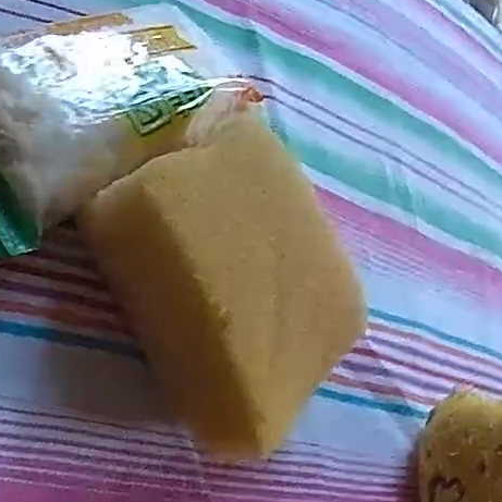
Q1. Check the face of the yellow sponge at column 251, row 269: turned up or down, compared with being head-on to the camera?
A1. up

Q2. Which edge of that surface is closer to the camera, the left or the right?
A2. left

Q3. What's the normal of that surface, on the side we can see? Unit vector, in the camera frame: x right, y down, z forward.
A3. [0.63, -0.38, -0.68]

